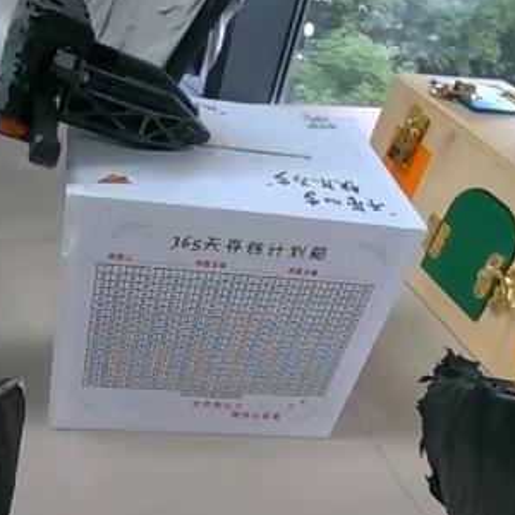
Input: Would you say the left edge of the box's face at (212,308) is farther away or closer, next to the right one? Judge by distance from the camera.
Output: Closer
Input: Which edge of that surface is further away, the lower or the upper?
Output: Lower
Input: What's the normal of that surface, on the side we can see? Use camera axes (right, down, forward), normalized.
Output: [0.22, 0.51, -0.83]
